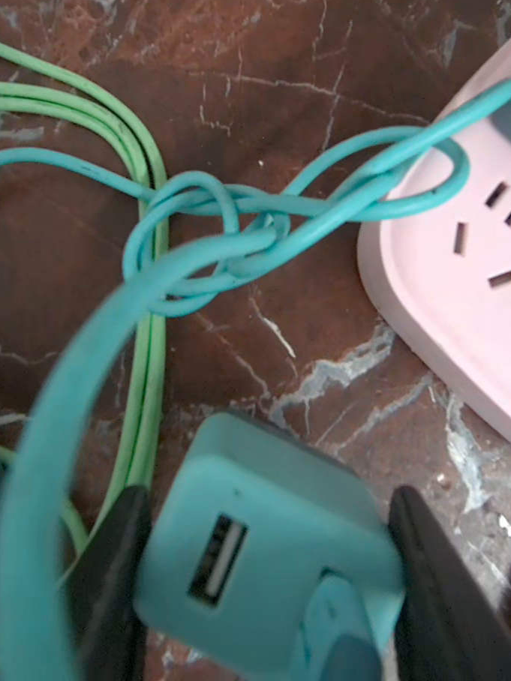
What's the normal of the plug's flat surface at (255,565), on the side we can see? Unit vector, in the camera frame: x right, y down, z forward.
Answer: [-0.02, 0.01, -1.00]
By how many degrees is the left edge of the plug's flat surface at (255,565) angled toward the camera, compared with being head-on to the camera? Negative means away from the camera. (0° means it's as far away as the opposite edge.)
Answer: -1
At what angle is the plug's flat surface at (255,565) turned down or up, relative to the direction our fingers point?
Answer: up by 38 deg
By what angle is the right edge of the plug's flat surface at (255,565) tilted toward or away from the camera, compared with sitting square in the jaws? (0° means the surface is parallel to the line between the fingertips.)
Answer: 0 deg
